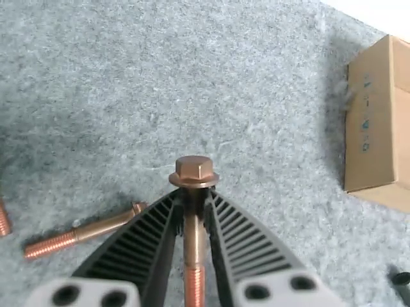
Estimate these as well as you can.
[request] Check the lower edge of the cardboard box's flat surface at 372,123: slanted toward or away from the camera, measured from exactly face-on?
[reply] Toward the camera.
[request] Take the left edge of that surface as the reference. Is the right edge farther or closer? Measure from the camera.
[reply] Closer.
